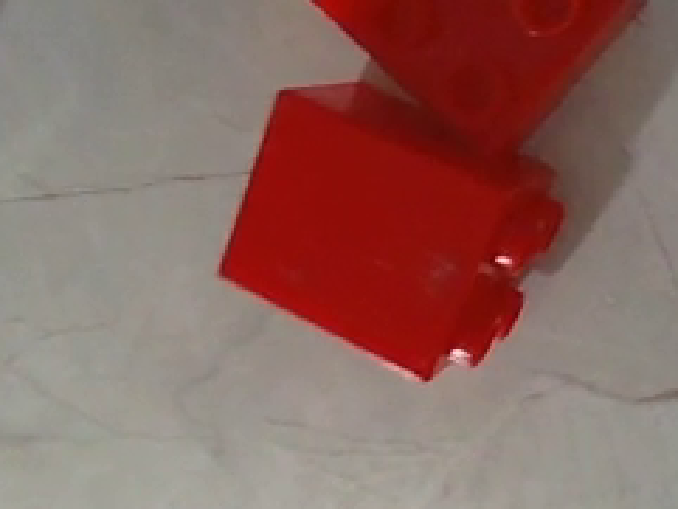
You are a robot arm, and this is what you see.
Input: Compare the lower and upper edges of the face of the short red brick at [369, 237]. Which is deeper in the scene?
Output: lower
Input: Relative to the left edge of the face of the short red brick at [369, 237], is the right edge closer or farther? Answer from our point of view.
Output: closer
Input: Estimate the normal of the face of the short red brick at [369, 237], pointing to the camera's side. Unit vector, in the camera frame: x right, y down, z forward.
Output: x=-0.37, y=0.18, z=-0.91
